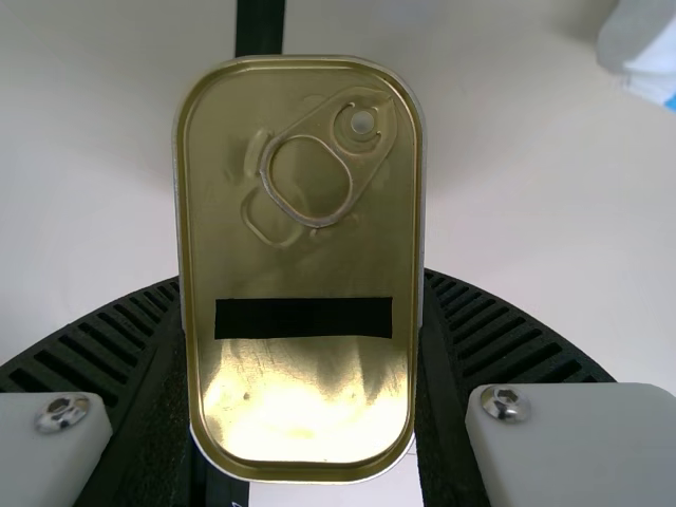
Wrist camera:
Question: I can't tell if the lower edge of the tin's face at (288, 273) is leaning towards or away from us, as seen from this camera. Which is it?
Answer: away from us

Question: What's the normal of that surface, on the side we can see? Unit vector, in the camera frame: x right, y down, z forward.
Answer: x=-0.04, y=0.13, z=-0.99

